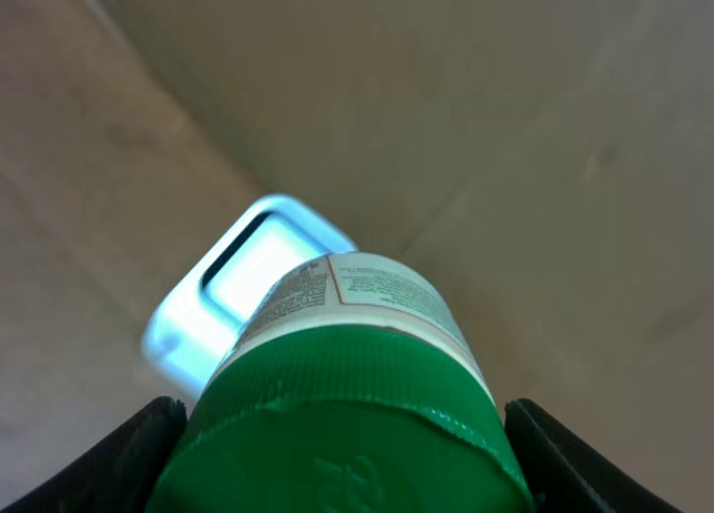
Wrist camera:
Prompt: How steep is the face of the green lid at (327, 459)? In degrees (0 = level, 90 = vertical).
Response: 45 deg

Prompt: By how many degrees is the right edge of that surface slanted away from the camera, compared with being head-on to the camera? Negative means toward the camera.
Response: -4

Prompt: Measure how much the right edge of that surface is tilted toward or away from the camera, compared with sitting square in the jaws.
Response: 0 deg

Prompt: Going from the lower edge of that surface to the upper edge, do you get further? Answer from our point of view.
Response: no

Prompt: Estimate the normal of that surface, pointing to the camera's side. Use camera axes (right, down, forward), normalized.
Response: (0.00, 0.07, -1.00)

